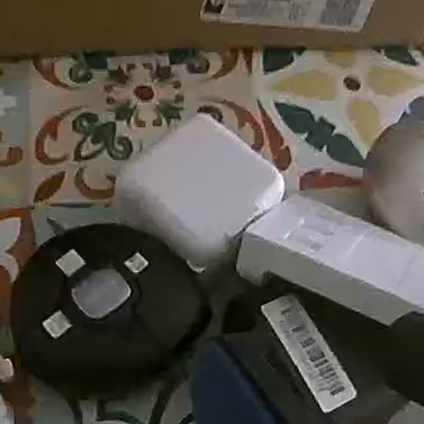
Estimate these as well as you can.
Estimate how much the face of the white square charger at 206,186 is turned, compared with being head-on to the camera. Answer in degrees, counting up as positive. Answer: 35
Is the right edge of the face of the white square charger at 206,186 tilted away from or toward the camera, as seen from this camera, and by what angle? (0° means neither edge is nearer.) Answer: away from the camera by 10°
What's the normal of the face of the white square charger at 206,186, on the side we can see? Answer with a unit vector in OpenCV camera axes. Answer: (0.16, -0.54, -0.83)
